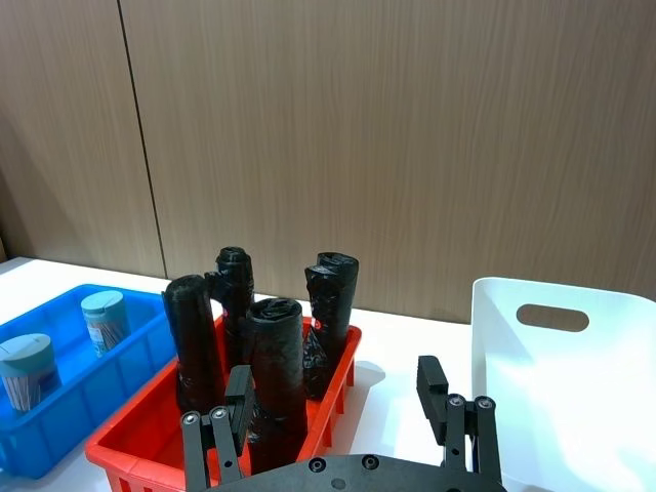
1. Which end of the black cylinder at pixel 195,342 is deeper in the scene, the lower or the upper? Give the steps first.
Ends: upper 187,275; lower 203,413
Axis, lower to upper (right, down, forward): [0.00, -0.96, -0.30]
Result: The lower end
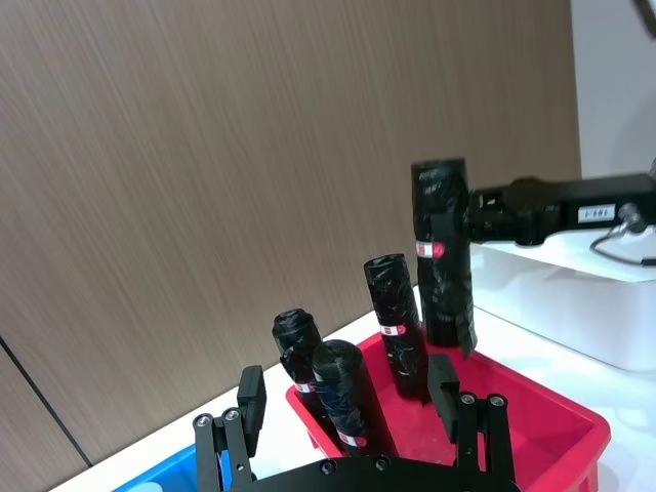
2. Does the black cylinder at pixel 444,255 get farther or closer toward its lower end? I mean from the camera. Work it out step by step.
Ends: lower 449,354; upper 439,159
Axis, upper to lower (right, down, forward): [0.10, 0.98, 0.19]
Result: Farther
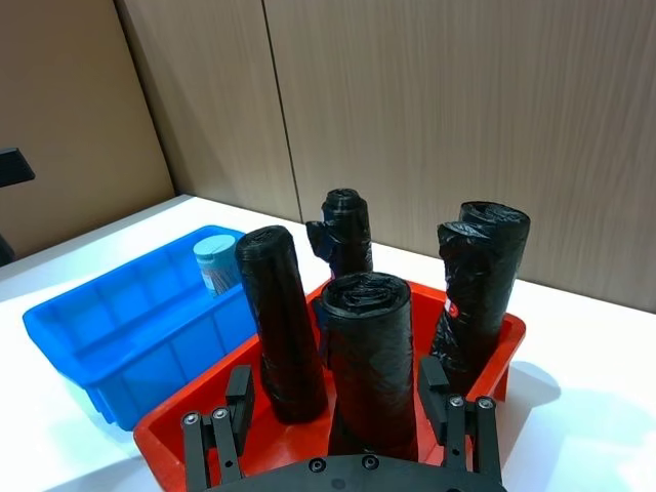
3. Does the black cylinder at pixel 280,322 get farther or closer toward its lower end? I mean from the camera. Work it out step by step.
Ends: lower 304,422; upper 258,228
Axis, upper to lower (right, down, forward): [0.14, 0.89, 0.42]
Result: Farther
